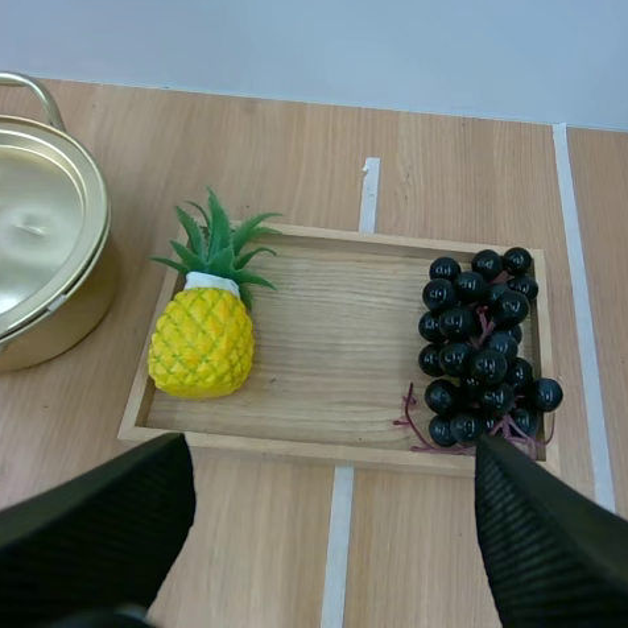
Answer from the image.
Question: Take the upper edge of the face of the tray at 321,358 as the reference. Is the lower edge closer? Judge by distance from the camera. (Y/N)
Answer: Y

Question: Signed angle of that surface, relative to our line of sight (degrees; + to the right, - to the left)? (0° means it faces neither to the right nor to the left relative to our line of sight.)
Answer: -4

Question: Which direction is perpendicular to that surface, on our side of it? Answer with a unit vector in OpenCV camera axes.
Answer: (-0.07, -0.42, -0.90)

